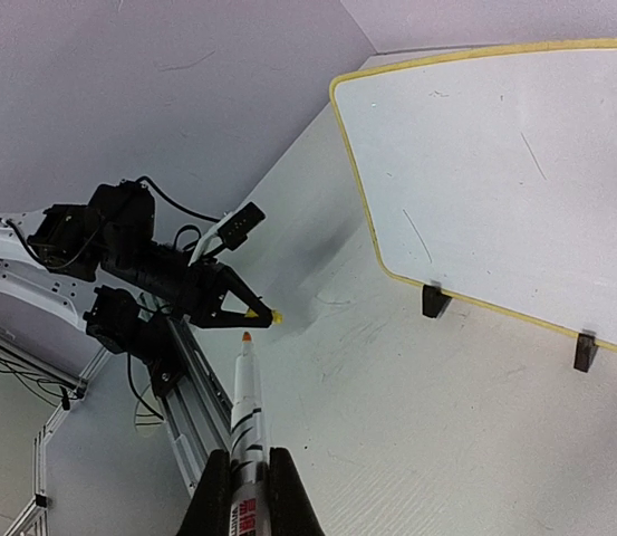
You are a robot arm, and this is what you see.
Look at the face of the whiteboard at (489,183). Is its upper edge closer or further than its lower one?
closer

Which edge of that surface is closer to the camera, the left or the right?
the right edge

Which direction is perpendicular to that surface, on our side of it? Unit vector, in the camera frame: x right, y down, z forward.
x=-0.73, y=0.52, z=-0.44

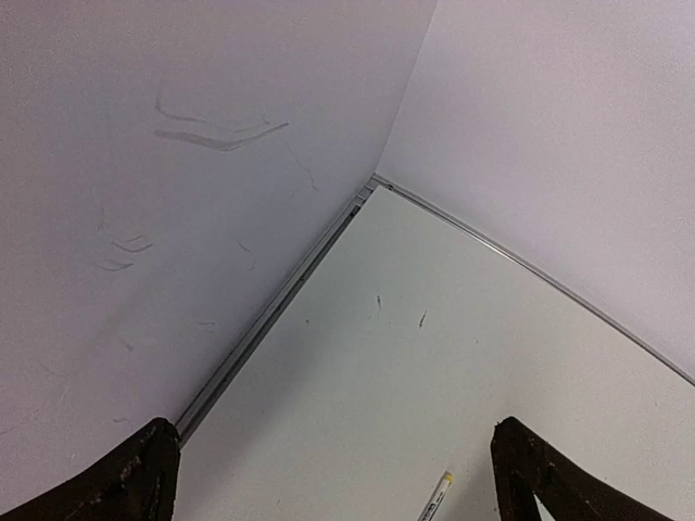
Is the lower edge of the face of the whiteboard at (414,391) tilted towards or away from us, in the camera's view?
towards us

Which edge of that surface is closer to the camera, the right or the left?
the left edge

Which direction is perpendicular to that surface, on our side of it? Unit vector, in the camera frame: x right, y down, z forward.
x=0.21, y=-0.56, z=-0.80

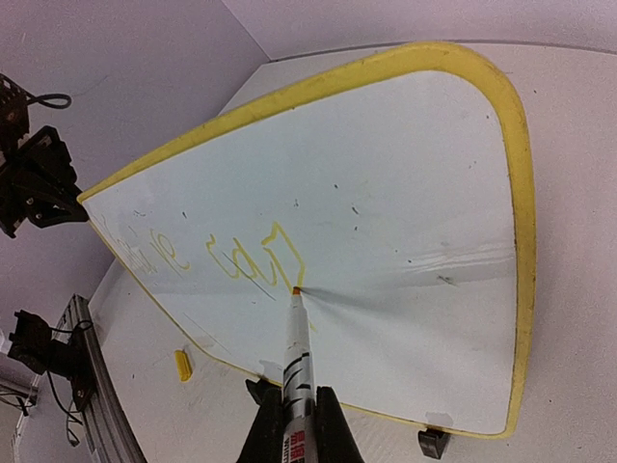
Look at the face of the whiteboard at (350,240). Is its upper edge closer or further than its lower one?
closer

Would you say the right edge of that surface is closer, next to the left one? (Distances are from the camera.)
yes

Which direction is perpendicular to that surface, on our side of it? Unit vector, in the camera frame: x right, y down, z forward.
x=-0.47, y=0.65, z=-0.60

